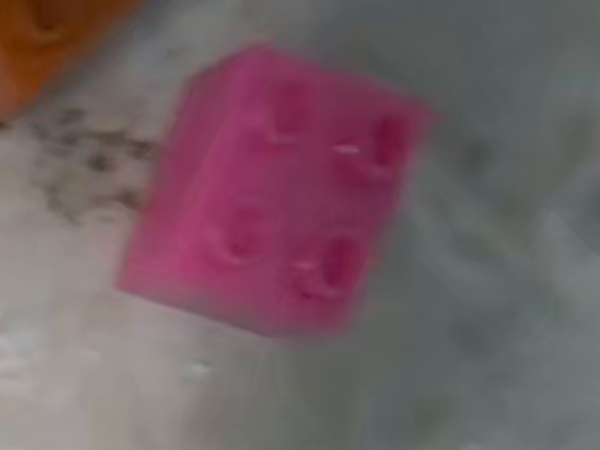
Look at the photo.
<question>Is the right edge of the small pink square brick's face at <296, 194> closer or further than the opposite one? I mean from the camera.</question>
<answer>Further</answer>
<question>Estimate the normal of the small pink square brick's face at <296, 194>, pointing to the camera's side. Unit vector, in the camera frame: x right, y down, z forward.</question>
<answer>(0.45, -0.05, -0.89)</answer>
